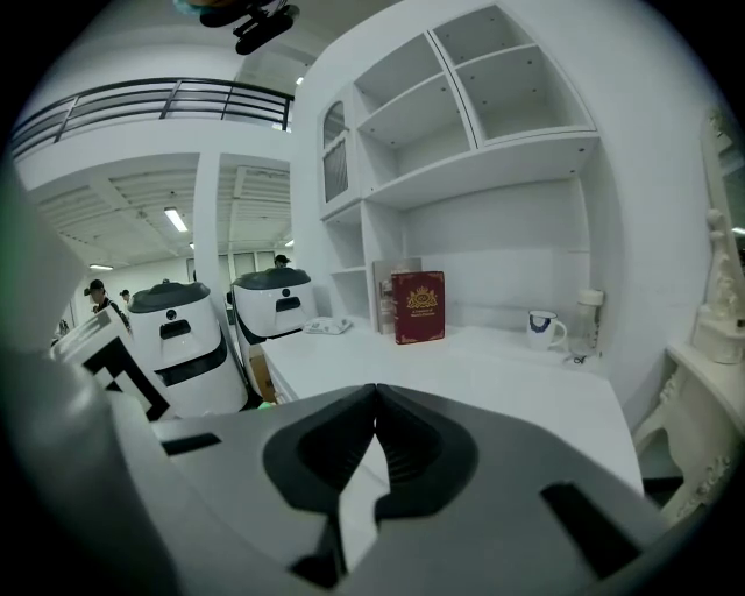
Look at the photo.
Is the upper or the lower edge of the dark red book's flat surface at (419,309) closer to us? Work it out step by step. Normal (right, down, forward): x=0.05, y=0.13, z=-0.99
Result: The upper edge.
